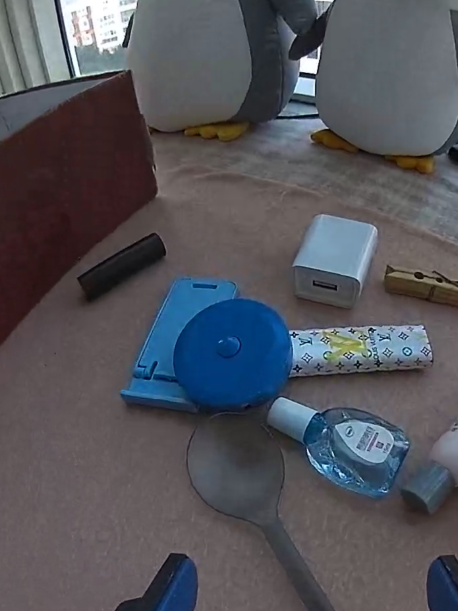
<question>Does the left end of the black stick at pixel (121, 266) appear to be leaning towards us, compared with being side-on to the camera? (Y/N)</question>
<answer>Y</answer>
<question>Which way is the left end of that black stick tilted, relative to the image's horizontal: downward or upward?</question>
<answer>downward</answer>
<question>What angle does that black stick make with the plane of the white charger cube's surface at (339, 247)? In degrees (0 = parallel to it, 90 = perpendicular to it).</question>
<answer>0 degrees</answer>
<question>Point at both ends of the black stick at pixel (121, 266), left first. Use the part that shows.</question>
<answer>(81, 292) and (163, 242)</answer>
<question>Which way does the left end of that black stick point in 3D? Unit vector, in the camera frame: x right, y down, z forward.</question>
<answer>[-0.81, 0.49, -0.32]</answer>
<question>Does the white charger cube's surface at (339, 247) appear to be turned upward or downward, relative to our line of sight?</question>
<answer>upward</answer>
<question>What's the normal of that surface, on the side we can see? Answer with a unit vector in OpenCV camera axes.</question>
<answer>[-0.11, -0.66, -0.75]</answer>
